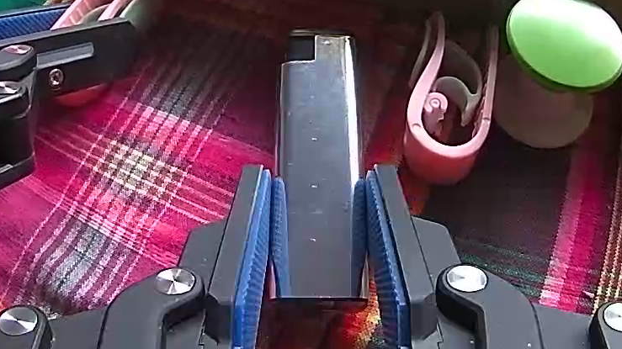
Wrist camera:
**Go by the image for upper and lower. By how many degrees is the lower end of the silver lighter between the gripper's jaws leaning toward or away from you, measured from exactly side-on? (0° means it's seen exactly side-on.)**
26 degrees toward

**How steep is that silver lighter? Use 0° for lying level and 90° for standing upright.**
1 degree

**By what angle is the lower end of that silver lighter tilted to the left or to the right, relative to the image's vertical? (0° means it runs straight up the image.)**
0 degrees

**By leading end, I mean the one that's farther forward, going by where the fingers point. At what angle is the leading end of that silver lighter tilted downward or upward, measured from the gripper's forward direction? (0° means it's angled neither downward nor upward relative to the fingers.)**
38 degrees up

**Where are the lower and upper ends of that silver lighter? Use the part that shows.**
column 316, row 305 and column 317, row 30

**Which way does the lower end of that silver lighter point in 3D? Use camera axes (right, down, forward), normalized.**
x=-0.01, y=0.92, z=-0.40

